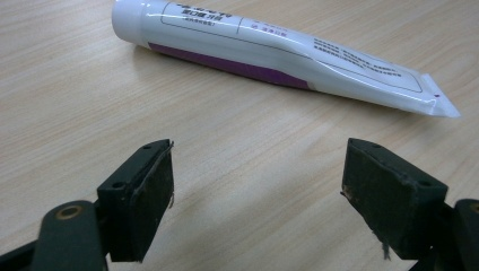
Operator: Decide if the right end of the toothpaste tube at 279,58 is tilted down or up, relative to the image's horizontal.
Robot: down
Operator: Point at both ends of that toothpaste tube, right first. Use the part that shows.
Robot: 465,105 and 112,17
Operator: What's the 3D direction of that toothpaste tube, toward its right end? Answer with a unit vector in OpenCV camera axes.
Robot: [0.96, 0.26, -0.07]
